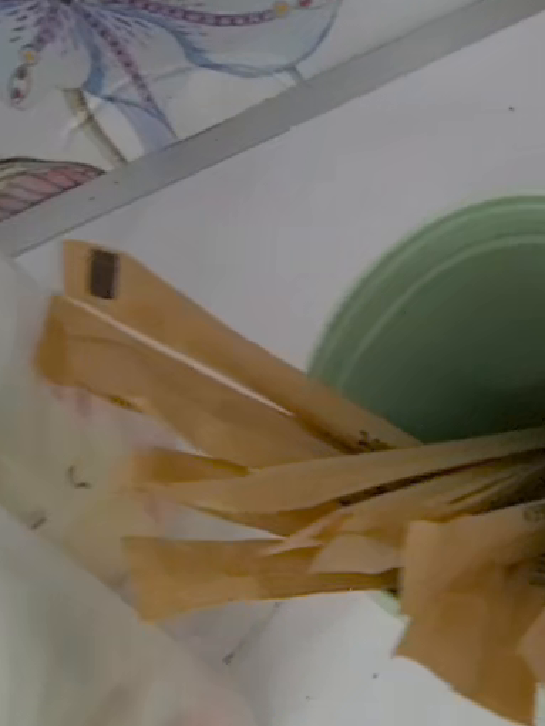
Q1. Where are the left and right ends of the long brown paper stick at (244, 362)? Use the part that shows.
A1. (58, 254) and (407, 457)

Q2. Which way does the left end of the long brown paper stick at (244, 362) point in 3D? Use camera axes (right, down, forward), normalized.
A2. (-0.76, -0.41, -0.51)

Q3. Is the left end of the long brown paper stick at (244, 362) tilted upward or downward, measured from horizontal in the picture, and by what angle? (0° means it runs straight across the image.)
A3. Up by 30°

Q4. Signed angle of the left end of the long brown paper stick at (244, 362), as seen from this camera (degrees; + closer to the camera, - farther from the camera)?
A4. 30

